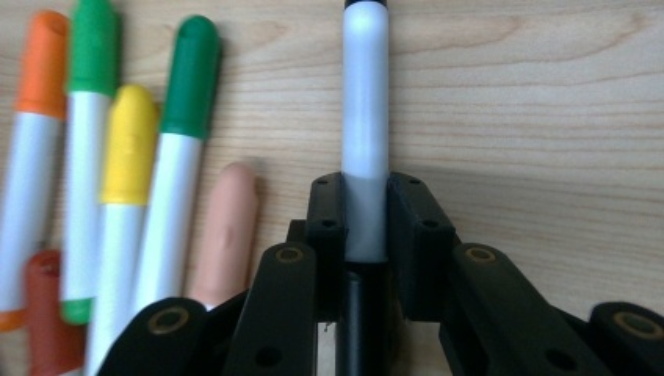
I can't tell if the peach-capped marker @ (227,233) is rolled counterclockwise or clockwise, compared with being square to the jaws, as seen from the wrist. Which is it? CW.
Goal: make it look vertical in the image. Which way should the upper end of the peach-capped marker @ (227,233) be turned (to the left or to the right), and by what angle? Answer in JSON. {"turn": "left", "degrees": 11}
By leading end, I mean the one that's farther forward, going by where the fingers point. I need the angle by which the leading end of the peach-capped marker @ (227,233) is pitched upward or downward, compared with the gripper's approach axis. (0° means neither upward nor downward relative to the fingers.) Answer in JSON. {"direction": "up", "degrees": 63}
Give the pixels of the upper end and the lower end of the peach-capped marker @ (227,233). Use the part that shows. (241,163) and (212,308)
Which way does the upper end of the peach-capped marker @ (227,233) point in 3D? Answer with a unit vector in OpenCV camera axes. (0.15, -0.98, 0.16)
